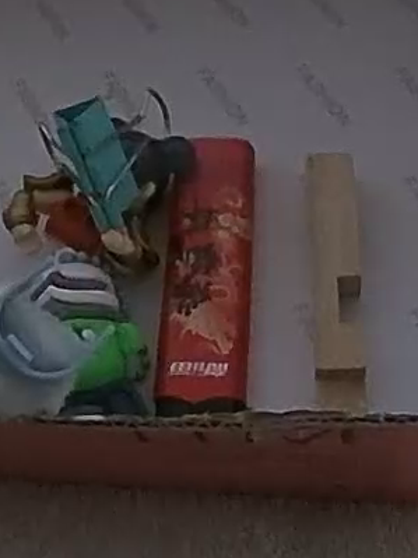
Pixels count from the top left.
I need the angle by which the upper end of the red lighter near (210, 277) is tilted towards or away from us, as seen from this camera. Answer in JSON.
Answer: {"direction": "away", "degrees": 27}
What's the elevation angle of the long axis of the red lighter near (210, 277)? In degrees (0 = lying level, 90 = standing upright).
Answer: 26°.
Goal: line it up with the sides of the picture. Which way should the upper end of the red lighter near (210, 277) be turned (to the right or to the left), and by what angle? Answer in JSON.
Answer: {"turn": "left", "degrees": 4}
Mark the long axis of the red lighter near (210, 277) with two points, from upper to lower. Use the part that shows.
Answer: (220, 136) and (198, 418)
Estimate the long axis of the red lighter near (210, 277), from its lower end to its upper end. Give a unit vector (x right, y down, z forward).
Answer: x=0.07, y=-0.90, z=0.44
